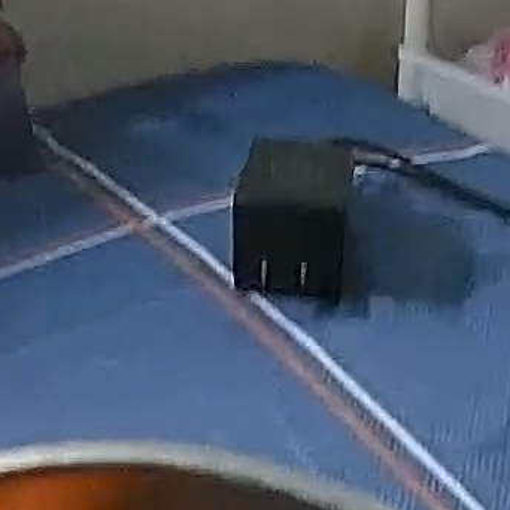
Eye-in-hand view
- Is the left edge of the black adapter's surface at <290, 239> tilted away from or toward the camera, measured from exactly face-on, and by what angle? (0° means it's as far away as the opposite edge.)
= Away from the camera by 2 degrees
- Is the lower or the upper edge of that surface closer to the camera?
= The upper edge
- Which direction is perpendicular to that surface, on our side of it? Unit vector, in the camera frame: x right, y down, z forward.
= [-0.07, 0.40, -0.91]
